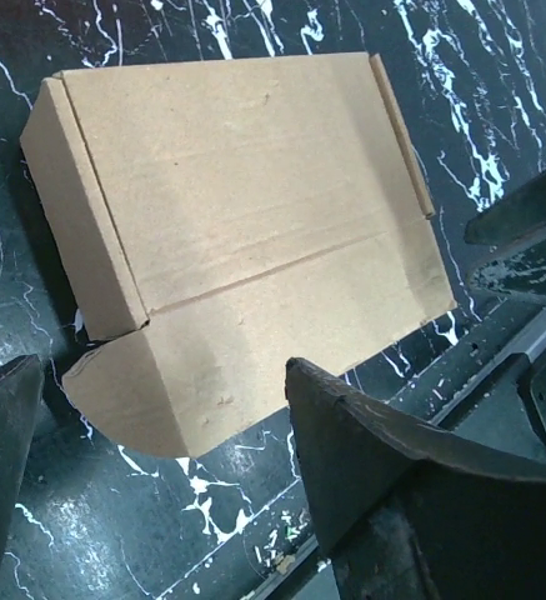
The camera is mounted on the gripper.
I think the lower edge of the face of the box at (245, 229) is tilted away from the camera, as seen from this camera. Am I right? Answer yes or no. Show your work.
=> Normal (right, down, forward): x=0.64, y=-0.16, z=-0.75
Result: no
